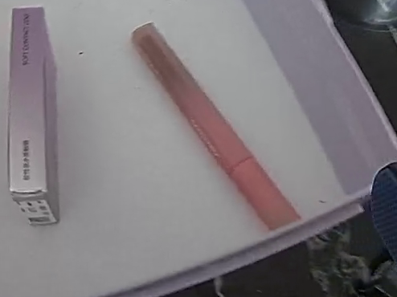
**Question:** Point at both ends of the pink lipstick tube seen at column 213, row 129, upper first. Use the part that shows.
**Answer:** column 138, row 27 and column 288, row 229

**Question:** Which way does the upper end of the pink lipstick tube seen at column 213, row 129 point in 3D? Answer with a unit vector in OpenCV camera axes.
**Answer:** x=-0.57, y=-0.79, z=0.23

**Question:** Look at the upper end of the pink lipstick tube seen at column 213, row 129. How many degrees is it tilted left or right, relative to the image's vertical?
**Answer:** left by 37°

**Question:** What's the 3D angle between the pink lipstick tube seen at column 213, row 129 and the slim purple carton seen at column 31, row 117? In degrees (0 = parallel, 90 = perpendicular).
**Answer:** 24°

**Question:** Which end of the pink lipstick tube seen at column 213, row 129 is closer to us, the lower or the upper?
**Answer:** the lower end

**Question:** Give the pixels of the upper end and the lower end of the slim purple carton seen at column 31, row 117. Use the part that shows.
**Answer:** column 30, row 7 and column 37, row 225

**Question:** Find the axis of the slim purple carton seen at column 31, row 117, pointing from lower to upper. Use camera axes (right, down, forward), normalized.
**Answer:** x=-0.18, y=-0.93, z=0.31

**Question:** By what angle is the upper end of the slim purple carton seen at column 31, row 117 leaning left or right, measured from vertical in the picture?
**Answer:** left by 2°

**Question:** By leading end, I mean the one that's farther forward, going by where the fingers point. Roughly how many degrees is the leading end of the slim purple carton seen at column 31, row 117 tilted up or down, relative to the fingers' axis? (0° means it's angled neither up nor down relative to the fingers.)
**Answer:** up by 41°

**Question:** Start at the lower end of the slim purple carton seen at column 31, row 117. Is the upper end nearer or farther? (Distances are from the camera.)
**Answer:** farther

